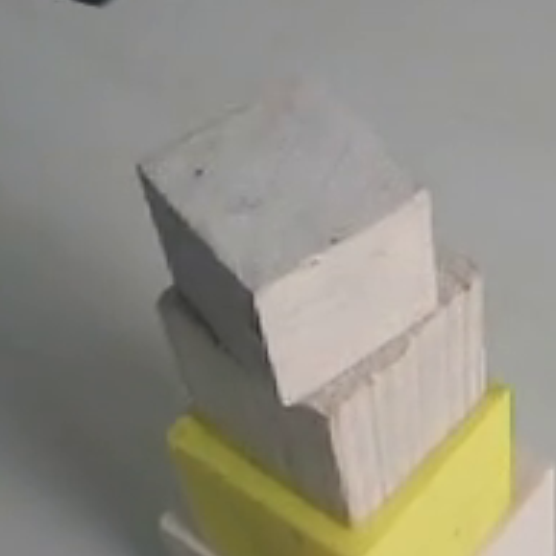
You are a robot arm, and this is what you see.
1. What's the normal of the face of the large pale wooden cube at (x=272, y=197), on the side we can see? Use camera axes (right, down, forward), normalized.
x=-0.14, y=-0.60, z=-0.79
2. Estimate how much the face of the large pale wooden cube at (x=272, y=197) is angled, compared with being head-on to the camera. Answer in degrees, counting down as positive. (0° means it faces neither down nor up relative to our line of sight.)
-40
